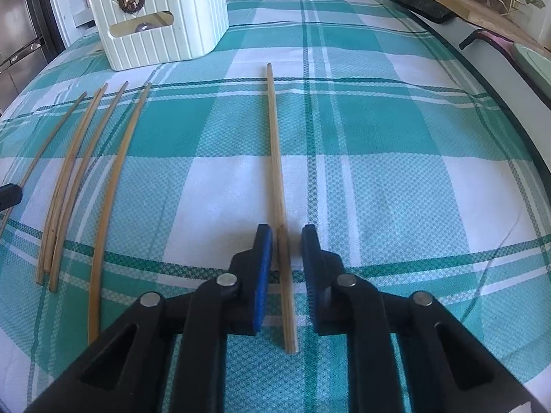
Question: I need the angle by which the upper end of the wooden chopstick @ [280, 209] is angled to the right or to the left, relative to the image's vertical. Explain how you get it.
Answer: Ends: upper [269, 63]; lower [292, 353]
Result: 5 deg left

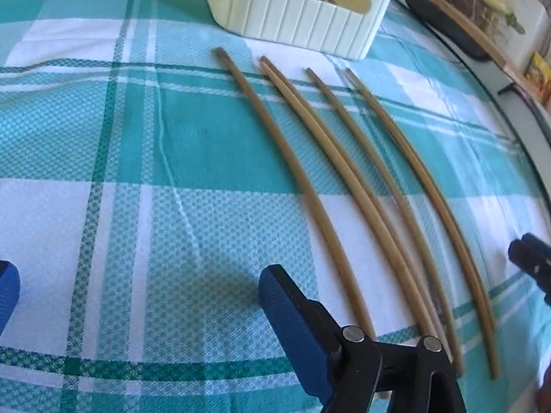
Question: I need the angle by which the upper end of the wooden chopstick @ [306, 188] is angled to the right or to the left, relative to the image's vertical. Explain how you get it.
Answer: Ends: upper [217, 47]; lower [369, 339]
Result: 27 deg left

